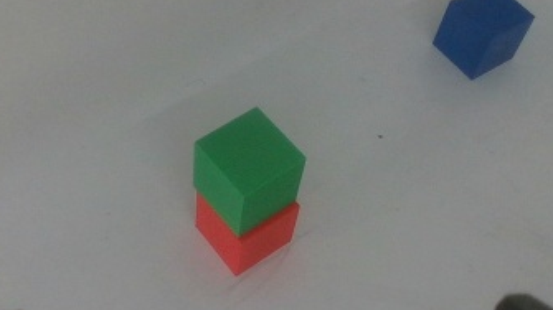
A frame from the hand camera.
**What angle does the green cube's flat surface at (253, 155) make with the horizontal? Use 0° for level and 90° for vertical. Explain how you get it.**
Normal (right, down, forward): (0.10, -0.49, -0.86)
Up: (0.07, -0.58, -0.81)
Result: 6 deg

